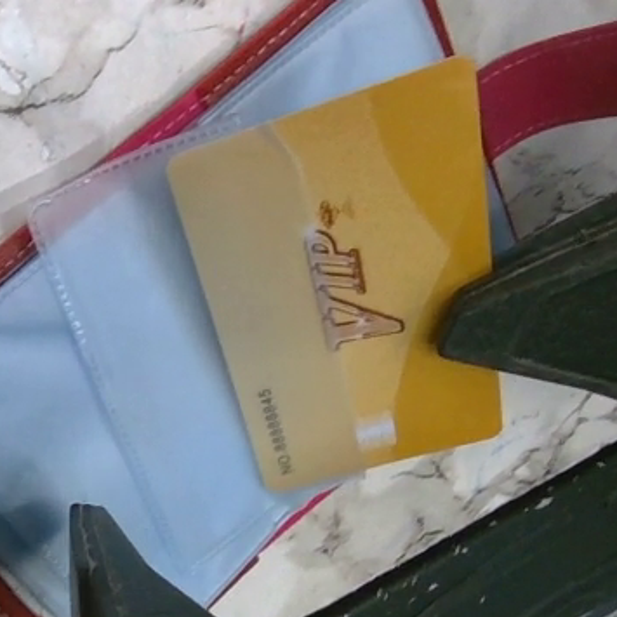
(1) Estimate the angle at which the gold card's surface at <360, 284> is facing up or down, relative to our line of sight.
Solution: Down by 24 deg.
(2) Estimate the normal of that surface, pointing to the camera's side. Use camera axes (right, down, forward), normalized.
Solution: [0.09, 0.42, -0.90]
